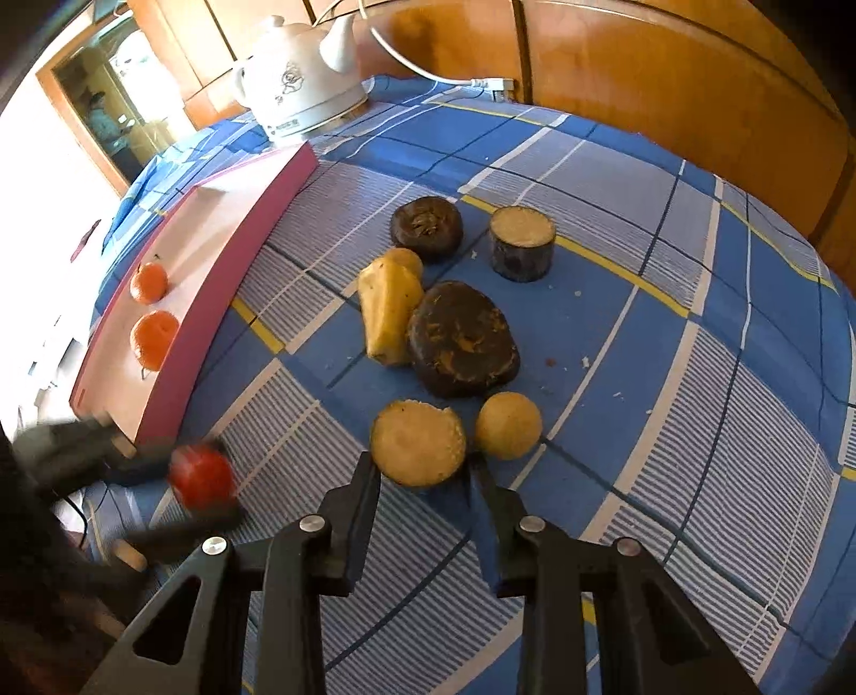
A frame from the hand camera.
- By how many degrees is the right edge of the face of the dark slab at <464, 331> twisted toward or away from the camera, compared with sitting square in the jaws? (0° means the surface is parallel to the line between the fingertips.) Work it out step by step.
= Normal (right, down, forward): x=0.23, y=-0.32, z=-0.92
Line between the fingertips: x=1.00, y=0.00, z=0.02
Result: away by 12°
